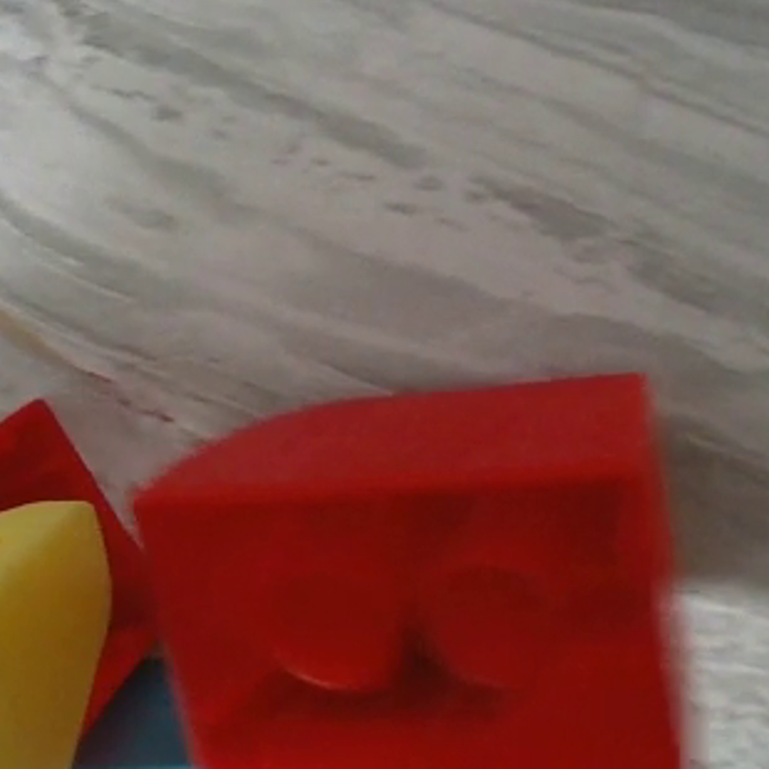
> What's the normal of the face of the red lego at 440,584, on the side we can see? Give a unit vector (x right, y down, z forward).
x=-0.24, y=0.39, z=-0.89
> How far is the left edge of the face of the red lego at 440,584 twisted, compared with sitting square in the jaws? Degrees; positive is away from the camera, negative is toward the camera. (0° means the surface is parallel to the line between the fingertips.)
11
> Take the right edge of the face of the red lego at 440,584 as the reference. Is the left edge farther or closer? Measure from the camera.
Farther.
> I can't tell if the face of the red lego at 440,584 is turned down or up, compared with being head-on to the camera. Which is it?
Down.
